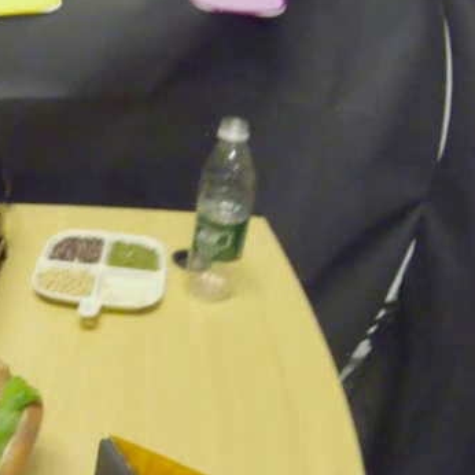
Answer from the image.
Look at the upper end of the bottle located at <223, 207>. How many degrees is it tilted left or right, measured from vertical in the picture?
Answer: 11 deg right
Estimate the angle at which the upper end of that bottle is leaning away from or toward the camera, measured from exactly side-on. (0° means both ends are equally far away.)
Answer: 15 deg toward
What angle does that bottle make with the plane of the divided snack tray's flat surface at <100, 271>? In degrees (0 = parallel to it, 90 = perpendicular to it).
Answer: 81 deg
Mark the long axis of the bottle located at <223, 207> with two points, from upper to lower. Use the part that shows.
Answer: <236, 117> and <201, 297>
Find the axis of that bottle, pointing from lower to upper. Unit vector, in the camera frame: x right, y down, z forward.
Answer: (0.22, -0.92, -0.31)
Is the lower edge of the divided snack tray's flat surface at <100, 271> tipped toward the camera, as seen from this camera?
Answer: Yep
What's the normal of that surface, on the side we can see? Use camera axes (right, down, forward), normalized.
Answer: (0.23, -0.86, -0.46)
